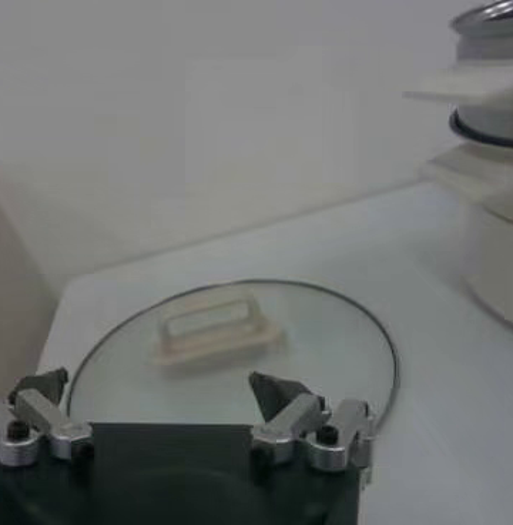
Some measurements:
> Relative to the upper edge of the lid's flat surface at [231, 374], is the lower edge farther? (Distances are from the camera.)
No
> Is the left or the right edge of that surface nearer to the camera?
Right
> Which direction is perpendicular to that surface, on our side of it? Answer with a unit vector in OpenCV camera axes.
(-0.17, -0.86, -0.48)
